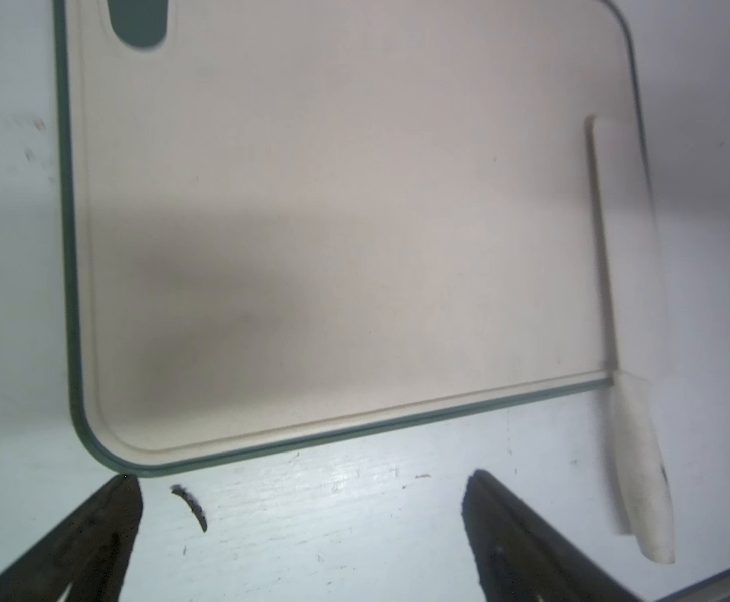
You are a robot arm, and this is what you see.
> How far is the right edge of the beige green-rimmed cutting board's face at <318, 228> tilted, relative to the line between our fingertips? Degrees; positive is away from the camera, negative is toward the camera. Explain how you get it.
Normal (right, down, forward): [0.42, -0.06, -0.90]
Line between the fingertips: [0.98, -0.01, 0.17]
Result: 15
